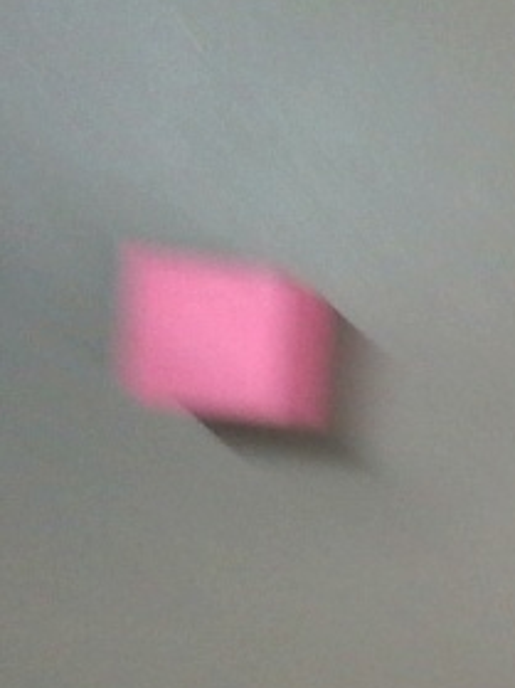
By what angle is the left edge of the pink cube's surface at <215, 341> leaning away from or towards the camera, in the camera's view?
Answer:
20° away
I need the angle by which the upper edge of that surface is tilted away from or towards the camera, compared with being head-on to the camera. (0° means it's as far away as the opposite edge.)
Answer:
6° away
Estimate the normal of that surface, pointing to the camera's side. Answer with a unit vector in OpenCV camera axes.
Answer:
[-0.31, -0.10, -0.94]
